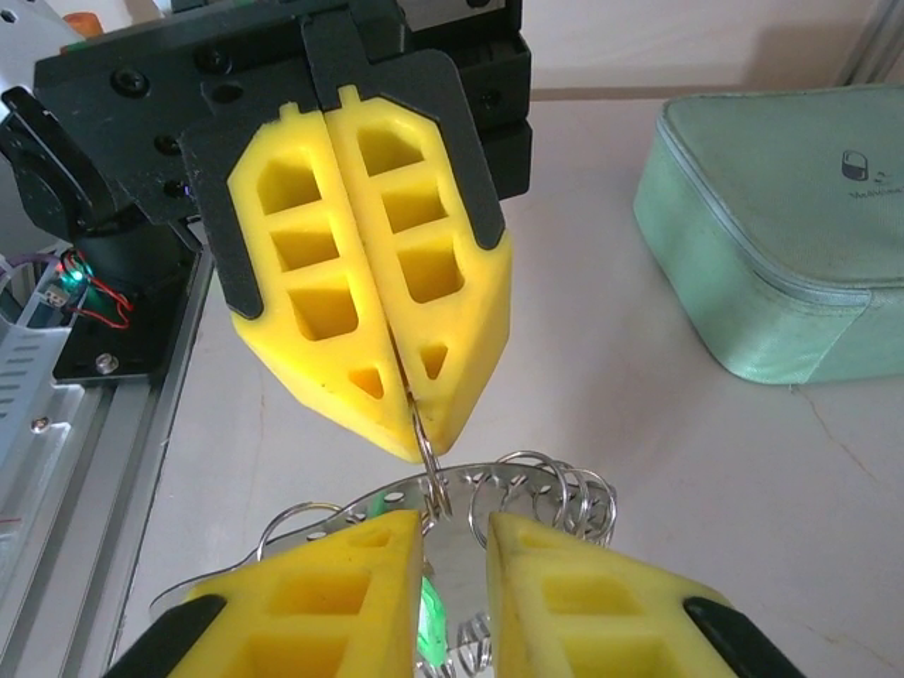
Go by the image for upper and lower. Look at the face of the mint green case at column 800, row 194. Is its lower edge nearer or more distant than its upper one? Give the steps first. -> Normal (right, down, forward): [0.05, -0.63, -0.77]
Result: nearer
